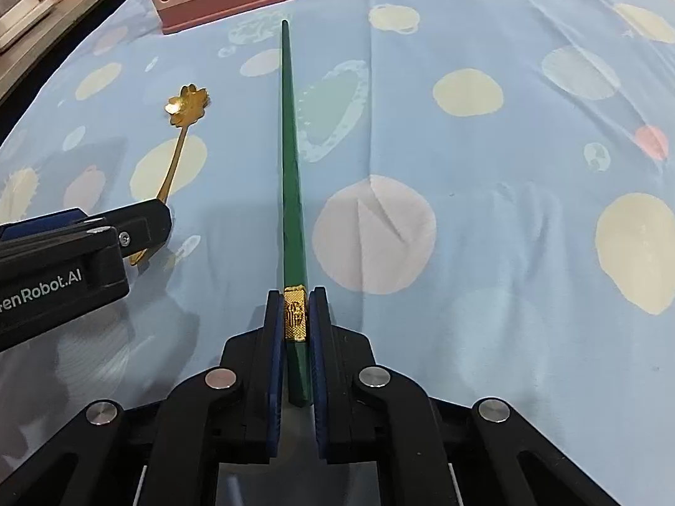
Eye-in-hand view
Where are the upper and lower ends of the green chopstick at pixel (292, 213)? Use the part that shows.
(284, 20) and (301, 406)

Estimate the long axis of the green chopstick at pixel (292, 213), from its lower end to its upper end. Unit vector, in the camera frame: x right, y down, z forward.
x=-0.10, y=-0.84, z=0.53

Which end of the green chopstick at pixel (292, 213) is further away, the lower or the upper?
Upper

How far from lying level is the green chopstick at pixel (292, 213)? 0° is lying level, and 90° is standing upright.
2 degrees

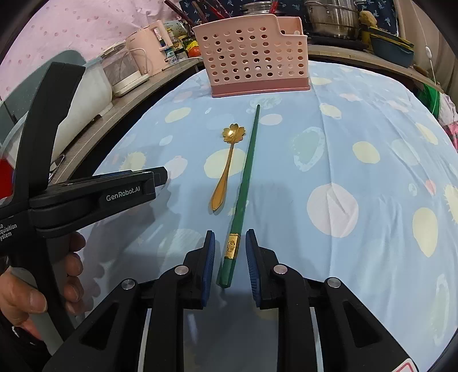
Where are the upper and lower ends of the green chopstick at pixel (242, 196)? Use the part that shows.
(258, 104) and (223, 287)

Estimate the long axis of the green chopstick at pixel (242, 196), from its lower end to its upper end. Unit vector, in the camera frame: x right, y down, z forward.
x=0.20, y=-0.78, z=0.59

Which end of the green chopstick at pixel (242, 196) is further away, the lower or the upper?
Upper

